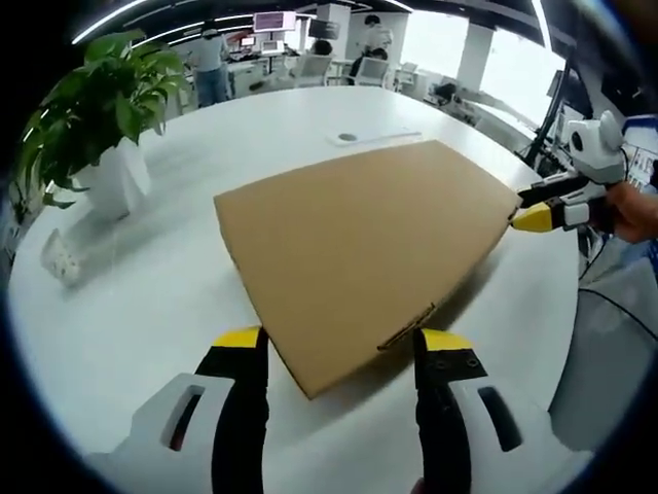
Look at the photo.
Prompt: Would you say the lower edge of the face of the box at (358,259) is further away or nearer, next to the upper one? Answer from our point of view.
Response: Nearer

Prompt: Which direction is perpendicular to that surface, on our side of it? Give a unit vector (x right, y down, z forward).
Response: [0.07, -0.59, -0.80]

